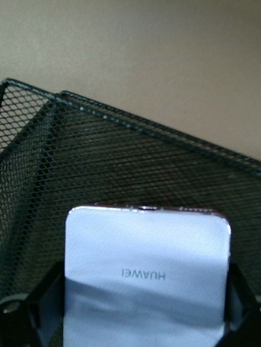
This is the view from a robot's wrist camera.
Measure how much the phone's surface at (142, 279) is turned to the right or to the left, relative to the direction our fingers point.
To the left by 4 degrees
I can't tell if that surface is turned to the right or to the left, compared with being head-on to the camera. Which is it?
To the left
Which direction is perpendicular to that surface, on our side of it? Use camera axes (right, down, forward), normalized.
x=-0.19, y=0.03, z=-0.98
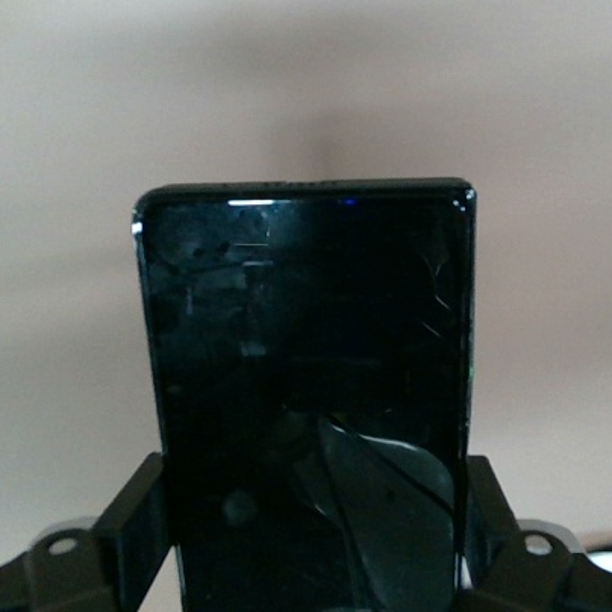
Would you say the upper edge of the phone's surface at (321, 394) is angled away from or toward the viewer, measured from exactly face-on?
Toward the viewer
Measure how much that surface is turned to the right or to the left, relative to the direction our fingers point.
To the left by 2 degrees
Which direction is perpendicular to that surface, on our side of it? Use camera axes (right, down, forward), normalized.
x=-0.11, y=0.32, z=-0.94
